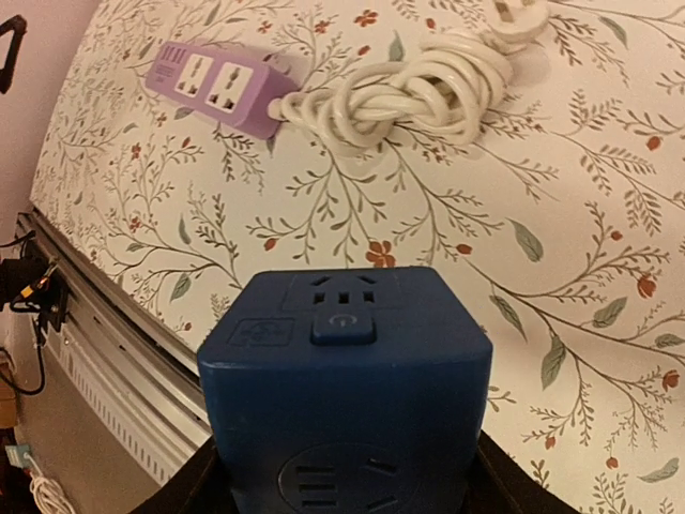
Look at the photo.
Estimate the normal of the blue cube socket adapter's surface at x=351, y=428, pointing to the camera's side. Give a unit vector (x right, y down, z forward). (-0.01, 0.22, -0.98)
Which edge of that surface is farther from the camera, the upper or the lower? Lower
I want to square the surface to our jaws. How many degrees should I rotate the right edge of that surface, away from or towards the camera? 0 degrees
